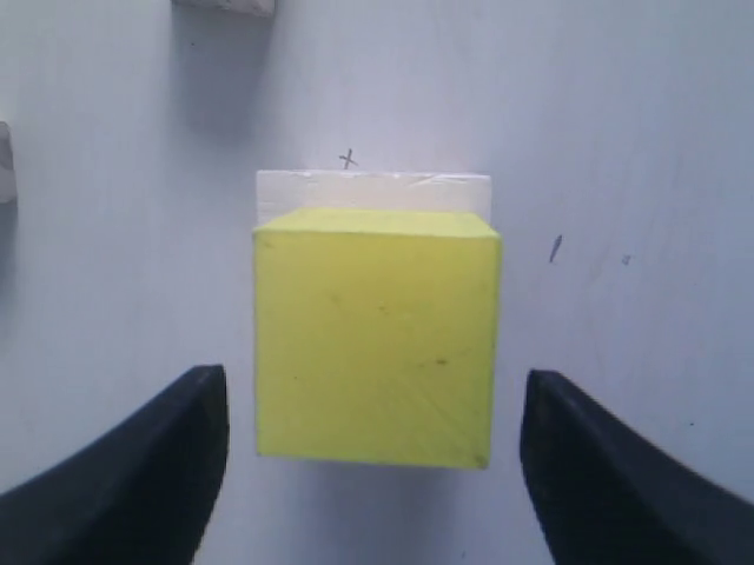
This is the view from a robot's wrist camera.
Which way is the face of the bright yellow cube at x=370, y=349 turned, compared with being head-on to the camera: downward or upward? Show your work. Normal (right, down, forward): (-0.05, 0.20, -0.98)
Result: downward
